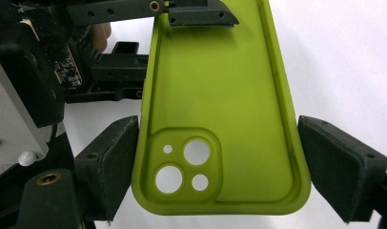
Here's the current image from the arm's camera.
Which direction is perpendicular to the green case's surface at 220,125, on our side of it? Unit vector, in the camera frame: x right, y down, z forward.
(-0.01, -0.40, -0.91)

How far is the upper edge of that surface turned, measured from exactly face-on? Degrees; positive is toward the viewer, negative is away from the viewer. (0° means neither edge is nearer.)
-21

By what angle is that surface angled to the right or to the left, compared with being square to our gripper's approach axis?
0 deg

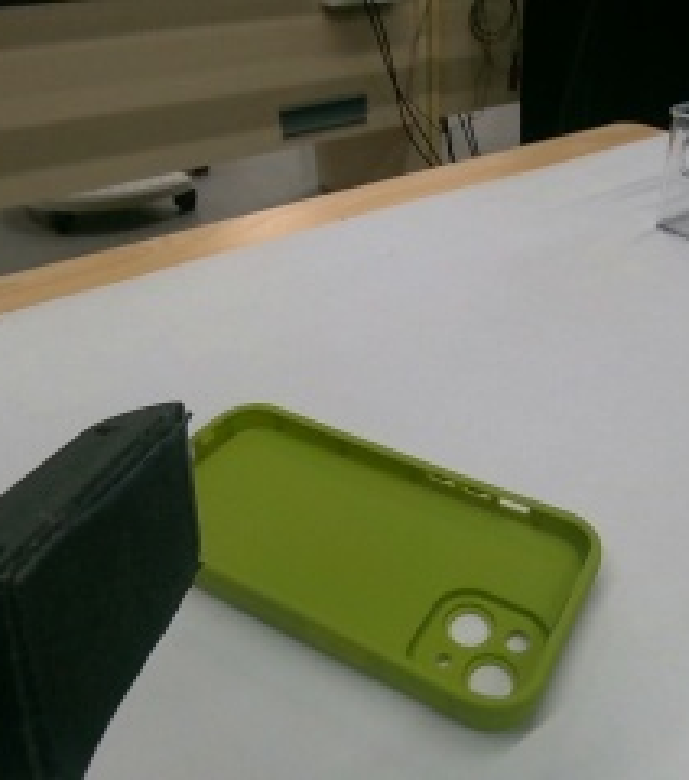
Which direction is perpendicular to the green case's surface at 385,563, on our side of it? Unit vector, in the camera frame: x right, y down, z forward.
(-0.08, -0.81, -0.59)

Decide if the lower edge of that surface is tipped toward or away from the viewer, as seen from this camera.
Toward the viewer

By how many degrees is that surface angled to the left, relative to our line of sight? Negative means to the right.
4

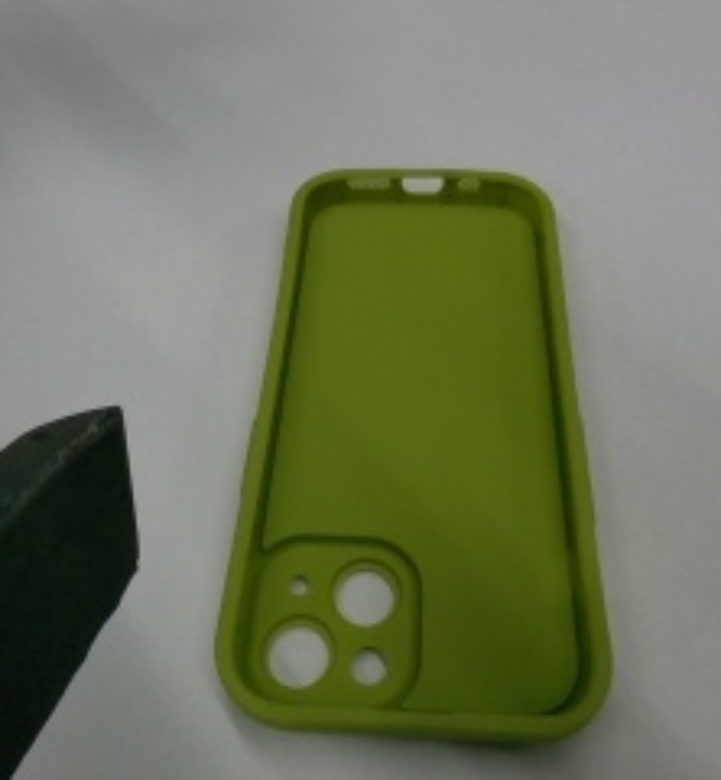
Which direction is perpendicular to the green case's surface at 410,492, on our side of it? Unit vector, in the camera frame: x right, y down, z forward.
(-0.02, -0.56, -0.83)

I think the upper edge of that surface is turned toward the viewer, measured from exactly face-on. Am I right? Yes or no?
No

